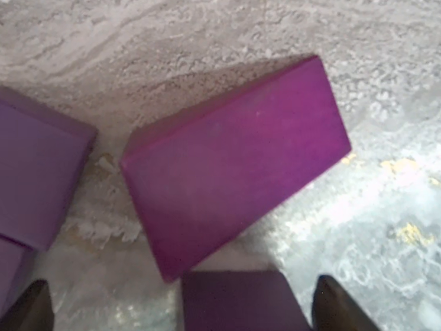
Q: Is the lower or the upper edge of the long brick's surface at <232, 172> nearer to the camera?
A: upper
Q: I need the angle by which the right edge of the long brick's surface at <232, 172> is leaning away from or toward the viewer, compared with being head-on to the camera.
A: away by 31°
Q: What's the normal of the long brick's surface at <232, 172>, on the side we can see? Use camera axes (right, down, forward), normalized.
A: x=0.49, y=0.13, z=-0.86
